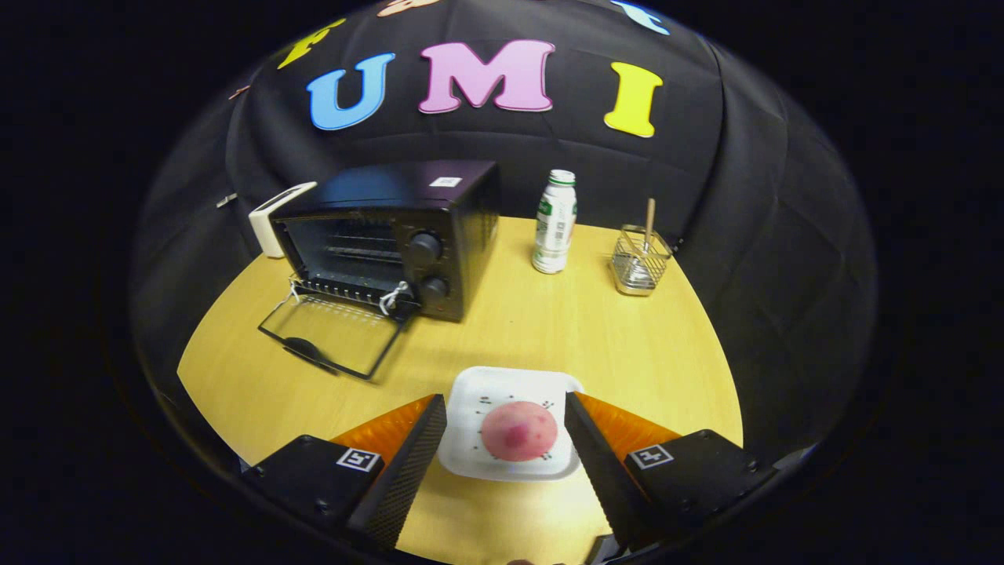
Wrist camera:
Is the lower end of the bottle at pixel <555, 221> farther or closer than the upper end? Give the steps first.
Ends: lower <547, 274>; upper <562, 169>
Axis, upper to lower (right, down, forward): (-0.02, 0.81, 0.59)
Result: farther
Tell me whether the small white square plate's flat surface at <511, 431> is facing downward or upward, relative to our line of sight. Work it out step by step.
Normal (right, down, forward): (0.01, -0.74, -0.67)
Result: upward
